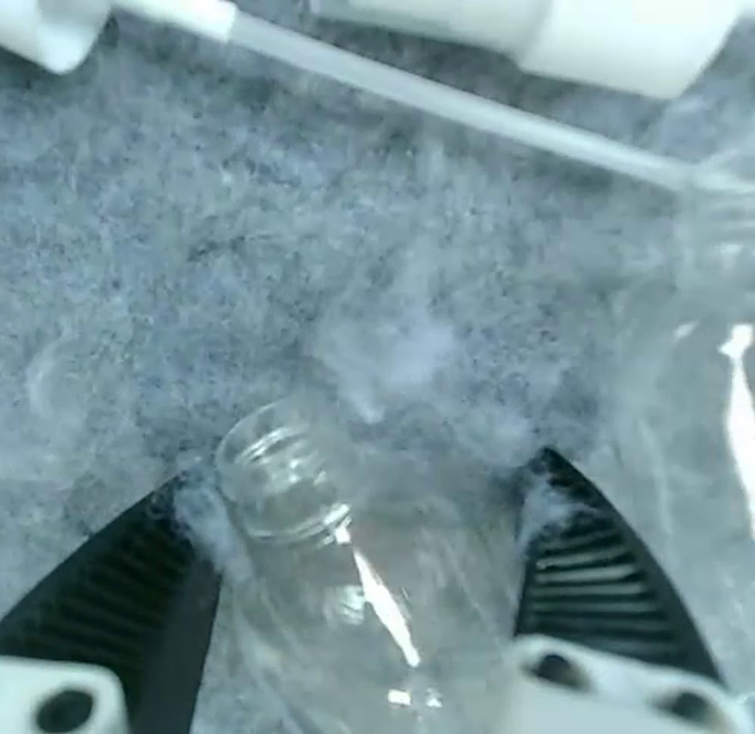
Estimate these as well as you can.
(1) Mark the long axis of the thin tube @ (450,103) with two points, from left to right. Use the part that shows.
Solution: (232,29) and (686,182)
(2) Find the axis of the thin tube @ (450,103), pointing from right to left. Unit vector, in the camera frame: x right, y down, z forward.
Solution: [-0.93, -0.29, -0.21]
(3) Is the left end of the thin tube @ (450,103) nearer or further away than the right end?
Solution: nearer
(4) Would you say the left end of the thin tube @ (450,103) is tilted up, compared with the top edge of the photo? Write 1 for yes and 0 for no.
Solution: 1
